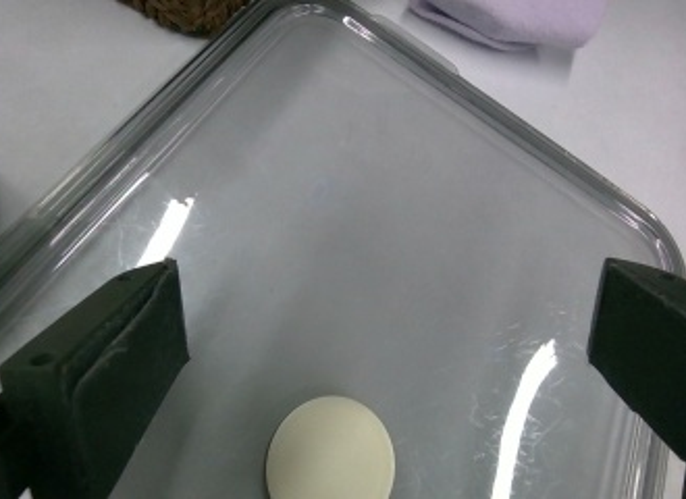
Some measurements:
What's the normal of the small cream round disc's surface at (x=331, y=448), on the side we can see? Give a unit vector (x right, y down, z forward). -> [0.31, -0.34, -0.89]
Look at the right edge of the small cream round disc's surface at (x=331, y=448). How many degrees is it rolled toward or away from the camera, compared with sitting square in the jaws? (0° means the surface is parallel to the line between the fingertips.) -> 18 degrees away from the camera
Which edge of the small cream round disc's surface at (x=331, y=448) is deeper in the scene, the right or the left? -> the right edge
